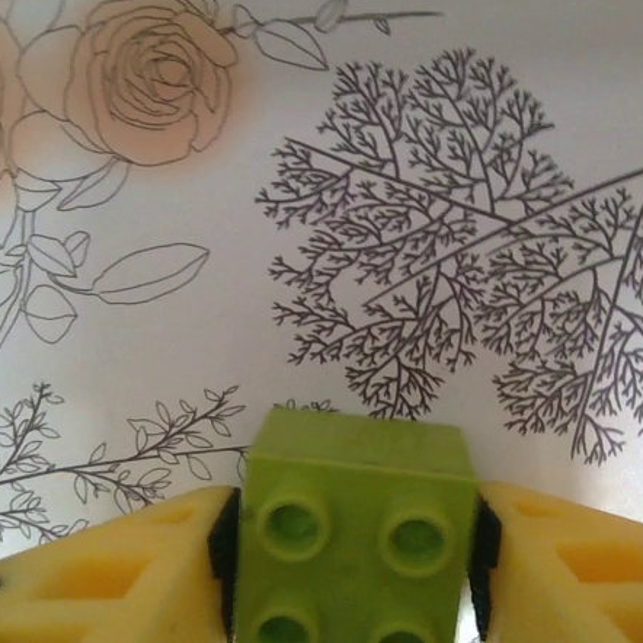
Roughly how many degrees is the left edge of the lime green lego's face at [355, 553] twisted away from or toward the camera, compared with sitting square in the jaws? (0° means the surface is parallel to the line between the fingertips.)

3 degrees away from the camera.

